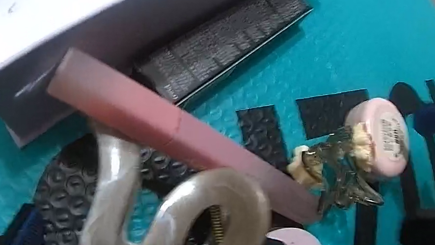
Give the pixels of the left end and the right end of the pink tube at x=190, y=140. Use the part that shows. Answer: x=55, y=71 and x=323, y=211
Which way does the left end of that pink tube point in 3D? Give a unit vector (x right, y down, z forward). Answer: [-0.74, -0.43, -0.51]
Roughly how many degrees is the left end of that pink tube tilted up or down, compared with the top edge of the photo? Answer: 28 degrees up
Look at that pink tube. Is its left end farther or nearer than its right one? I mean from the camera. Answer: nearer
